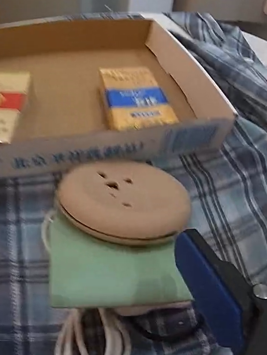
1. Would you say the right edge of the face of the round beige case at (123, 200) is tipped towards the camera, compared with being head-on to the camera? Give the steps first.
Normal (right, down, forward): (0.18, -0.86, -0.48)
Result: No.
